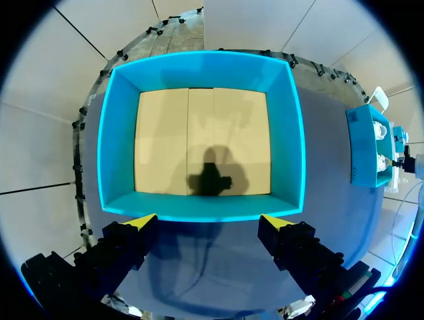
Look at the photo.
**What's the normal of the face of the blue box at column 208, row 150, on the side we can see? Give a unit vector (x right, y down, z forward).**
[0.02, -0.02, -1.00]

